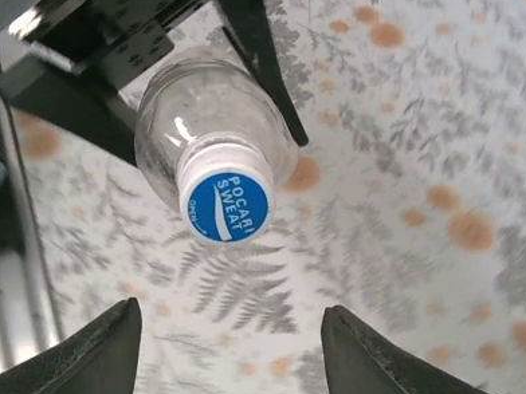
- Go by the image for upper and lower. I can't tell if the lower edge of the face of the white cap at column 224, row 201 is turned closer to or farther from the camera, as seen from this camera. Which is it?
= farther
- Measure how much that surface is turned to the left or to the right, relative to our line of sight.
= 5 deg right
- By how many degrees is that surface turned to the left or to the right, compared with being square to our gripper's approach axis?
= 6 deg right
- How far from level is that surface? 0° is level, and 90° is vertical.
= 55 deg
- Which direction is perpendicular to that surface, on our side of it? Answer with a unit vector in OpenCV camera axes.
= (0.14, 0.38, -0.92)
